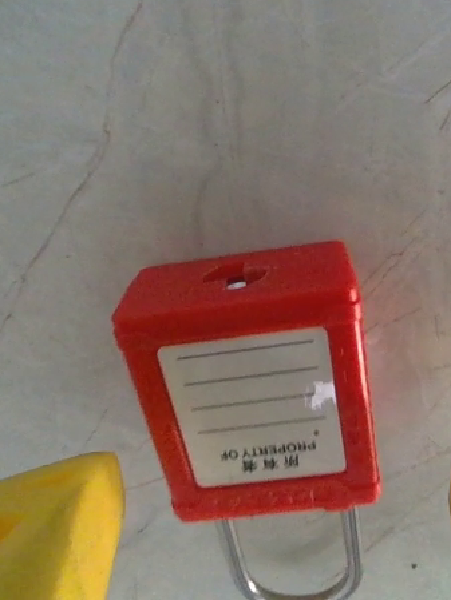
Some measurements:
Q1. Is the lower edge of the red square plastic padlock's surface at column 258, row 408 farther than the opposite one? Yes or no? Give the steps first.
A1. Normal (right, down, forward): x=-0.12, y=0.45, z=-0.89
Result: yes

